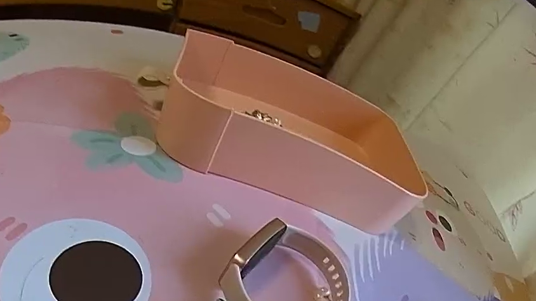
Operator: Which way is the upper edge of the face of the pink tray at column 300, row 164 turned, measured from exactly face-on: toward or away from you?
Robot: toward
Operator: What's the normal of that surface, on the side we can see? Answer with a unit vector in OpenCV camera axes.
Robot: x=0.02, y=0.58, z=-0.82
